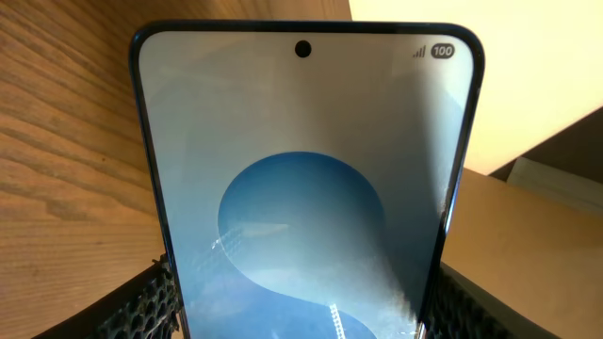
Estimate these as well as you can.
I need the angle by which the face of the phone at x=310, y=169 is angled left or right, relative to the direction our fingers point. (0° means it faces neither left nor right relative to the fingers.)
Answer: Left by 2°
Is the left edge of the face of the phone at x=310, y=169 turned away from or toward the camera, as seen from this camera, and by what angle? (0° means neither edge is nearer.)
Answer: Away from the camera by 1°
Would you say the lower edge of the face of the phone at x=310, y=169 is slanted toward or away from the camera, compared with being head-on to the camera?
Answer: Away from the camera
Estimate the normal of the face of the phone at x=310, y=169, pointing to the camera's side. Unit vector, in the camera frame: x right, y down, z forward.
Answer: [-0.05, 0.37, -0.93]
